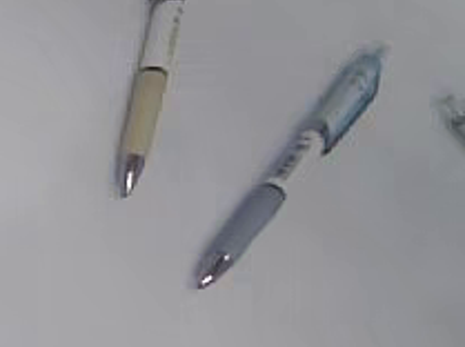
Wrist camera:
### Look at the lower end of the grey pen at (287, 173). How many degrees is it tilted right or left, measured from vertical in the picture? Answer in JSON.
{"direction": "left", "degrees": 39}

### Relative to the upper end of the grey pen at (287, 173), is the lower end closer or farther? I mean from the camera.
Closer.

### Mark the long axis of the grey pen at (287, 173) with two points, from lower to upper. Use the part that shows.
(195, 285) and (387, 50)

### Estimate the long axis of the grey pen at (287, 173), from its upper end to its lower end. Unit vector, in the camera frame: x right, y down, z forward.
[-0.47, 0.61, -0.63]

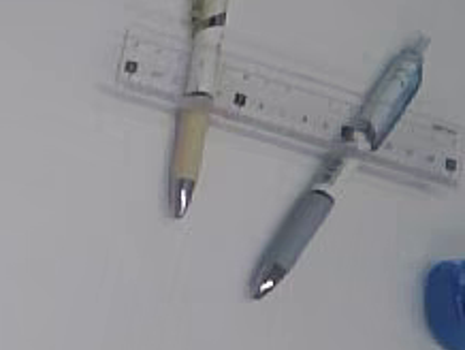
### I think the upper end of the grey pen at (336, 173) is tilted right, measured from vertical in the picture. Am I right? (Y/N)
Y

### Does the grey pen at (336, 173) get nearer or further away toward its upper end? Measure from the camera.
Further away.

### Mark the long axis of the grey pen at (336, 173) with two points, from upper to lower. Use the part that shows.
(428, 39) and (251, 295)

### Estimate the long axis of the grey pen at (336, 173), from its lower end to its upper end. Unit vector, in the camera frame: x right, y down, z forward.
[0.48, -0.74, 0.47]

